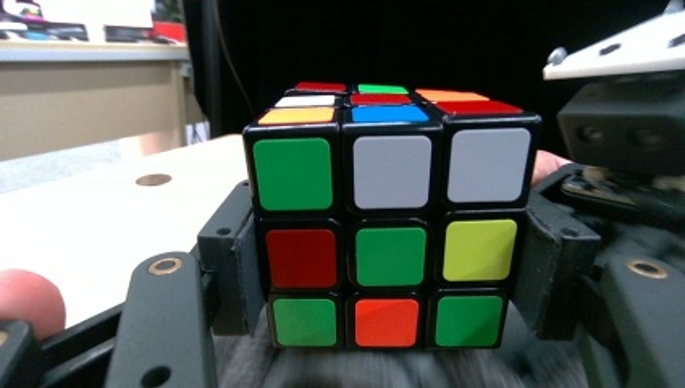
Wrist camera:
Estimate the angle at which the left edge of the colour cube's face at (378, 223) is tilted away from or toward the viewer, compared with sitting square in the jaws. away from the viewer by 1 degree
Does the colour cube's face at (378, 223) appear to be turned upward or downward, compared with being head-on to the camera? downward
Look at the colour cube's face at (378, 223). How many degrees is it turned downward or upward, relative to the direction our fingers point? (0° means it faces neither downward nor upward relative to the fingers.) downward by 3 degrees
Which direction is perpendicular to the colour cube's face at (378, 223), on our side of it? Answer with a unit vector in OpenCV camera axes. x=-0.01, y=0.36, z=-0.93
